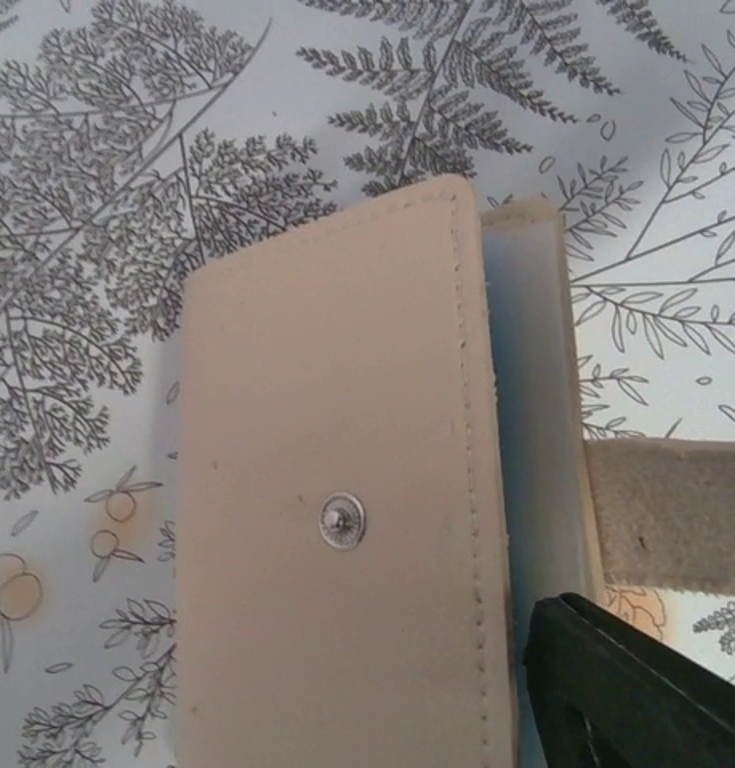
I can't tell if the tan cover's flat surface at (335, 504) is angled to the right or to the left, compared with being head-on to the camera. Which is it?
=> left
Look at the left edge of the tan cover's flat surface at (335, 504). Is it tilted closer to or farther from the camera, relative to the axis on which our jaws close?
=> farther
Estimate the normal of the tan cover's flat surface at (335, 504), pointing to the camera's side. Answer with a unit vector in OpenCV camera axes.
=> x=-0.54, y=-0.15, z=-0.83
